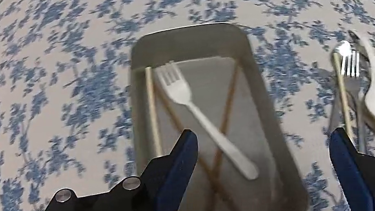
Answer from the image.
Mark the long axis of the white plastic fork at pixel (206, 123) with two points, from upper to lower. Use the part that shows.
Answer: (160, 66) and (256, 178)
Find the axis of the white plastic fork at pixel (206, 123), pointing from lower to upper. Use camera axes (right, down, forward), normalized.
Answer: [-0.57, -0.70, 0.43]
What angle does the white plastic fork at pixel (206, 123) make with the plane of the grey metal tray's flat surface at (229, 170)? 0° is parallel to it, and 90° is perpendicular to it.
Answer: 1°
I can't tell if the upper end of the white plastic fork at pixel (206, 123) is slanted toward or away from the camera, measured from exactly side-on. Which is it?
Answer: away
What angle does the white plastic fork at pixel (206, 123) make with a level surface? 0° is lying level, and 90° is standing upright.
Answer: 2°
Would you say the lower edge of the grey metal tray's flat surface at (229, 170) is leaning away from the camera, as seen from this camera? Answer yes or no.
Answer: no
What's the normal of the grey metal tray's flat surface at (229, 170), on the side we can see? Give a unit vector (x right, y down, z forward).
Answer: [-0.10, -0.47, -0.88]
